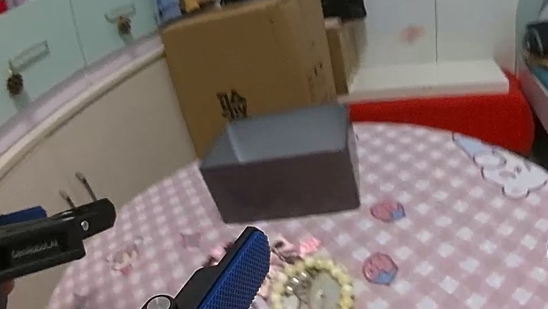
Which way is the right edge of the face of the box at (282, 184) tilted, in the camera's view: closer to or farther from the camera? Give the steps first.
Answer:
Normal (right, down, forward): (-0.18, 0.52, -0.83)
Result: Closer to the camera
